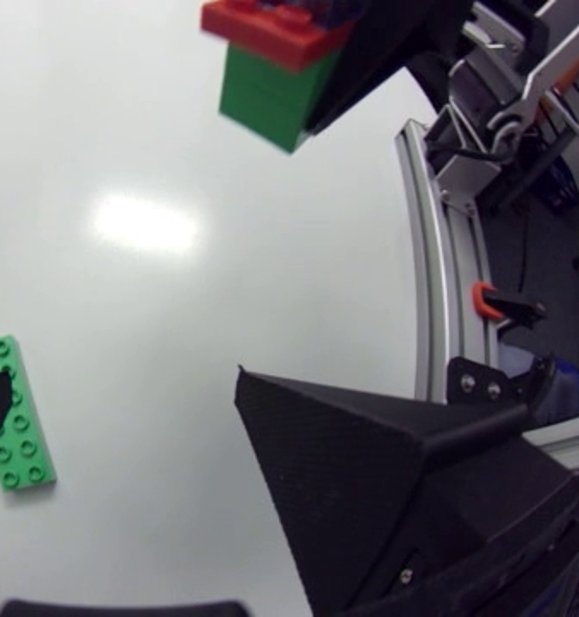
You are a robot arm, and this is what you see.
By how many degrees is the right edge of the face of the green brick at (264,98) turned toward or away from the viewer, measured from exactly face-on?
toward the viewer by 25°
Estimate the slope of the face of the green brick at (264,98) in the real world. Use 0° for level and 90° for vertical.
81°
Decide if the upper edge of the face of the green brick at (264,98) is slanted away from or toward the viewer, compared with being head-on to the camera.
toward the viewer
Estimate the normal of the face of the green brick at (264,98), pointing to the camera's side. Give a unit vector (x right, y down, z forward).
x=-0.41, y=0.65, z=-0.64
